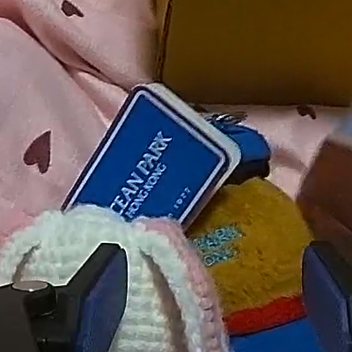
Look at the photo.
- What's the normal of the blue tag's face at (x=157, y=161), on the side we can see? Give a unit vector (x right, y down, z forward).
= [-0.37, -0.03, -0.93]
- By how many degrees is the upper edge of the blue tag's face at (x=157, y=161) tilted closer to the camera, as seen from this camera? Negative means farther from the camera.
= -3
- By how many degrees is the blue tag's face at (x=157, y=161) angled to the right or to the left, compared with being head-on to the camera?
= To the left by 23°.
